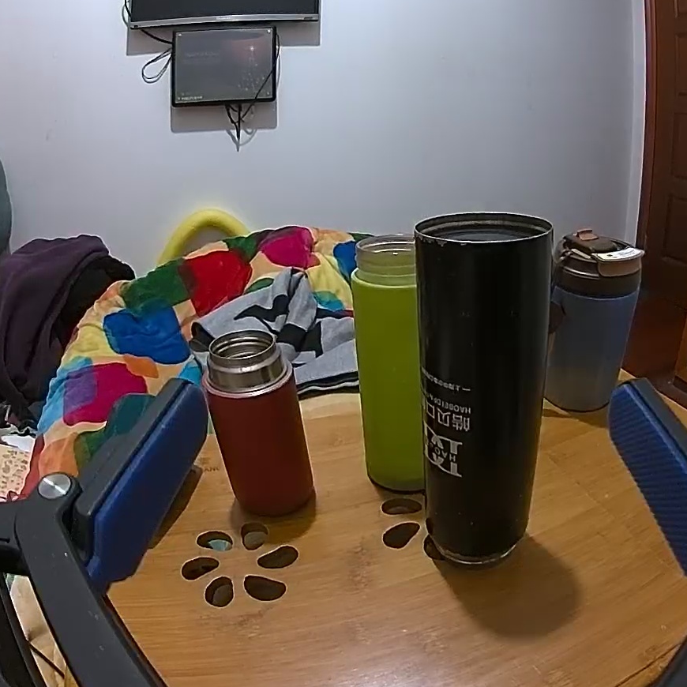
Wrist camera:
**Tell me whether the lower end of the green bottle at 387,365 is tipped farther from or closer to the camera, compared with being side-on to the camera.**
Farther.

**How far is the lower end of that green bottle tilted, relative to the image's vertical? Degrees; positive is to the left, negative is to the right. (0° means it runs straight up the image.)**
-3

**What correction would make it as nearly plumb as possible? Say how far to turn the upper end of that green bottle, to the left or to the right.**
Turn it 1 degree left.

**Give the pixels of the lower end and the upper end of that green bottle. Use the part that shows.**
394,493 and 382,236

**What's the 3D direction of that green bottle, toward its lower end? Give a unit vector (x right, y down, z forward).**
(0.07, 0.91, 0.42)

